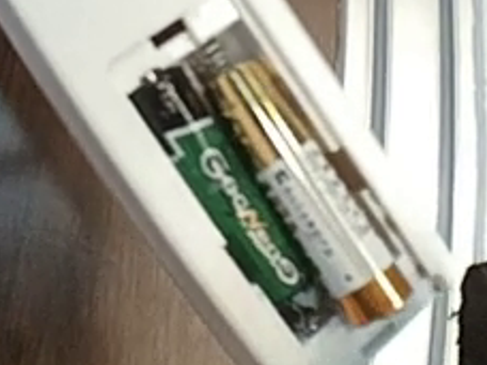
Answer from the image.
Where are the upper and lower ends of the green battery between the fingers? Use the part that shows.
154,72 and 317,330
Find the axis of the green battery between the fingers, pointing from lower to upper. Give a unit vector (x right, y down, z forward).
[-0.52, -0.84, -0.14]
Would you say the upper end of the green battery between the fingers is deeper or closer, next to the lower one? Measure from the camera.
Closer
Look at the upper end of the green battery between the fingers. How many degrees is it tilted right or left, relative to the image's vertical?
32 degrees left
